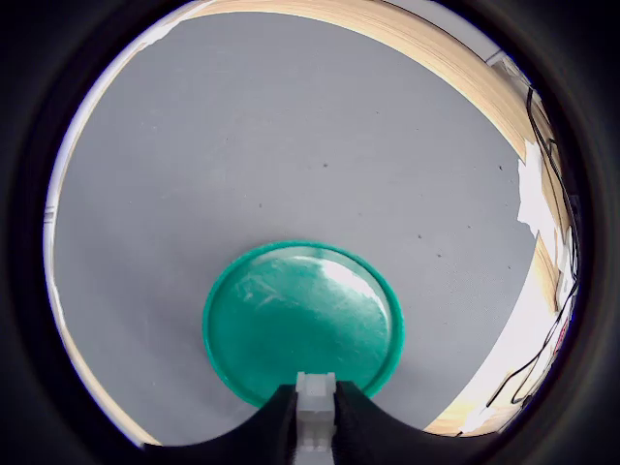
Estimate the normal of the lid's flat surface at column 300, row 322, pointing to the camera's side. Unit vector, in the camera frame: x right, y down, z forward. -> x=0.00, y=-0.01, z=-1.00
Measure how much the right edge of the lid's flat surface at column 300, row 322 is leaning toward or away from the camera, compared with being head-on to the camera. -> 2° toward the camera
